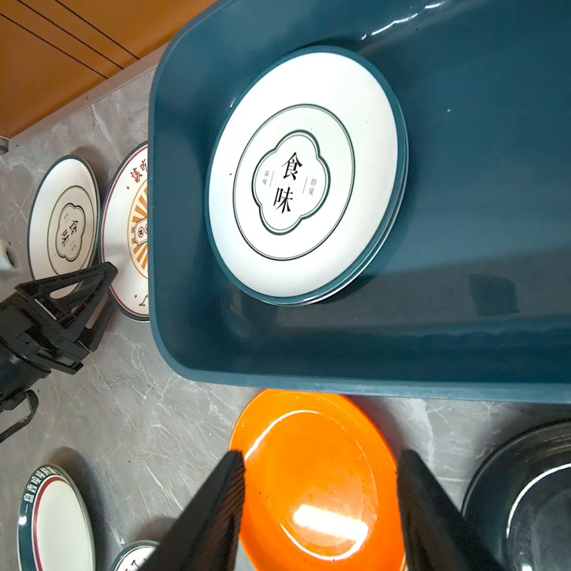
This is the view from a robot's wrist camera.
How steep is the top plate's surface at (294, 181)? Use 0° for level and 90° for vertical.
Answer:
2 degrees
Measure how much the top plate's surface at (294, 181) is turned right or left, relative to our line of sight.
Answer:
left by 36 degrees
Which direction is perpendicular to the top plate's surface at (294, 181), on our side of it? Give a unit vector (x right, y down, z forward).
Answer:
[-0.59, -0.05, -0.81]
